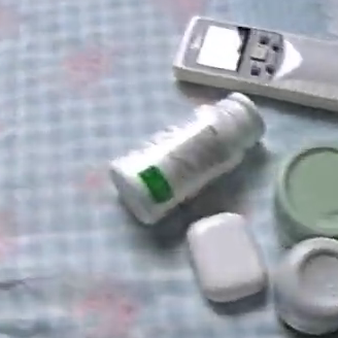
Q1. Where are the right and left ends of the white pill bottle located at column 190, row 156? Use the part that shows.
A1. column 257, row 109 and column 124, row 204

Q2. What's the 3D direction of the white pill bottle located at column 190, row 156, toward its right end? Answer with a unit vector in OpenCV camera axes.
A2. (0.78, -0.55, 0.30)

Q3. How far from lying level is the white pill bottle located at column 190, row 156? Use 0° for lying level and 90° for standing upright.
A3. 4 deg.

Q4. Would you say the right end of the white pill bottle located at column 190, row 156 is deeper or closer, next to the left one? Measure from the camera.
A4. Deeper.

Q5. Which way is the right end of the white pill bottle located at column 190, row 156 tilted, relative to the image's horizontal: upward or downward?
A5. Up.

